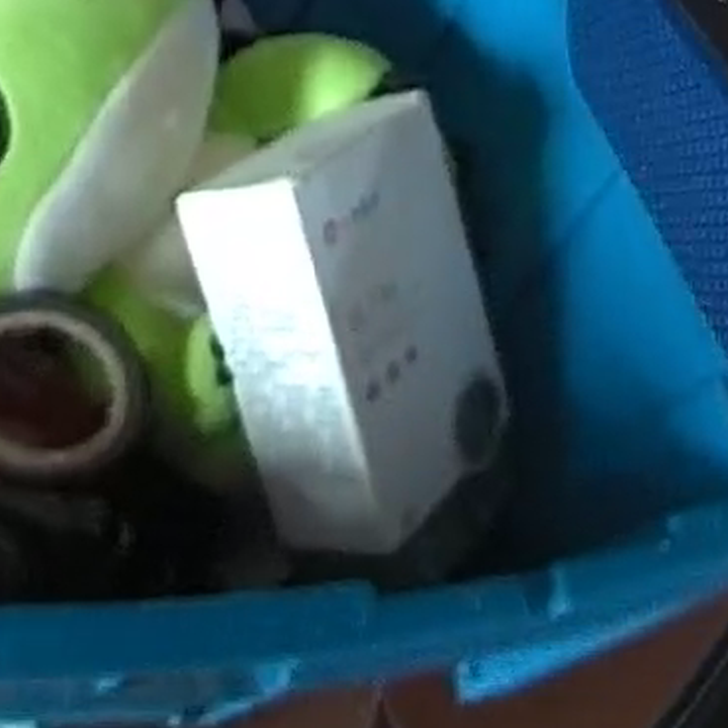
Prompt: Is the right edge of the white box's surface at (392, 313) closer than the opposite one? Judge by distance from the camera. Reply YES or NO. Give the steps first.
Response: Normal (right, down, forward): (0.84, 0.00, -0.55)
Result: NO

